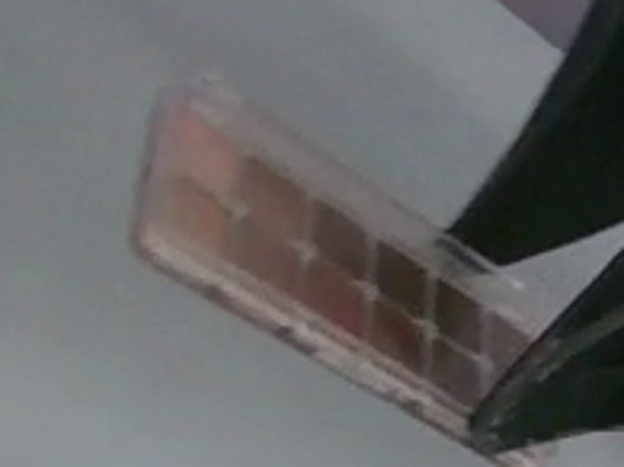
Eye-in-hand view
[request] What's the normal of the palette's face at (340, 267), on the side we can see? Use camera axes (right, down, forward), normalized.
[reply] (0.60, -0.49, -0.63)
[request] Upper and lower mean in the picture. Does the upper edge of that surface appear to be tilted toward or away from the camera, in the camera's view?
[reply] Away from the camera.
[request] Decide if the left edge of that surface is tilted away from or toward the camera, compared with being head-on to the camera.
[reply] Toward the camera.
